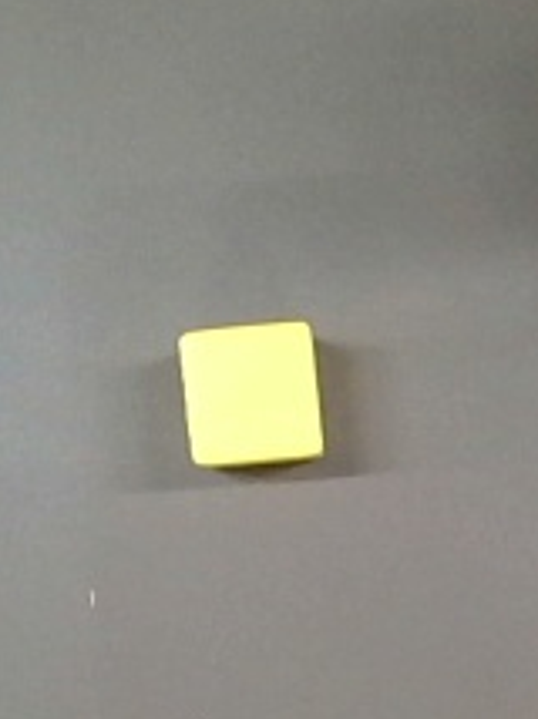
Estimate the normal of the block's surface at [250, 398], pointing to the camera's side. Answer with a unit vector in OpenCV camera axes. [0.00, -0.12, -0.99]
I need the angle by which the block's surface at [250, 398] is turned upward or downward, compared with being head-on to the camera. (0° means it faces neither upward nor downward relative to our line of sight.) upward by 5 deg
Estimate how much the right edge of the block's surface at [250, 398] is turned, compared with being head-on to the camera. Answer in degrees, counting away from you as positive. -1
